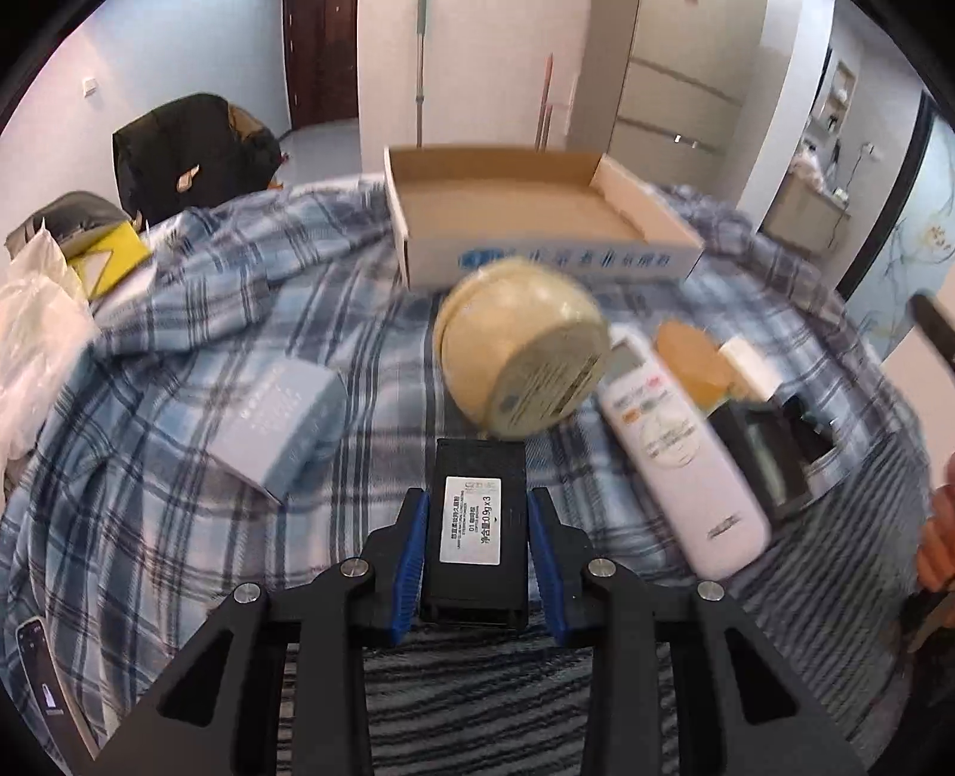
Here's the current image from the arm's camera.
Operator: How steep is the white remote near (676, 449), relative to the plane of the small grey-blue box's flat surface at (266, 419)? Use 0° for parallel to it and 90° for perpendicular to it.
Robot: 1°.
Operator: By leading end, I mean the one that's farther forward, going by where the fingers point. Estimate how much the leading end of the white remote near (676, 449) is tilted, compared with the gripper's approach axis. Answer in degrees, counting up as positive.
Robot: 40
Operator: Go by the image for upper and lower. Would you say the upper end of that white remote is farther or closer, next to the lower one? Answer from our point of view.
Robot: Farther.
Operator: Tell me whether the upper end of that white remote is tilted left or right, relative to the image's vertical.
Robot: Left.
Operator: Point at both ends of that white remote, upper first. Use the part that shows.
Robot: (602, 333) and (737, 570)
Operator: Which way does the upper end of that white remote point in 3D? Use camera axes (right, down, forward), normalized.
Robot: [-0.30, -0.76, 0.58]
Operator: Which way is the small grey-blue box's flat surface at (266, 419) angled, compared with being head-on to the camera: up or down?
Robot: Up.
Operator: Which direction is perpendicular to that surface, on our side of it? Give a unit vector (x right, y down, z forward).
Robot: [-0.03, -0.61, -0.79]
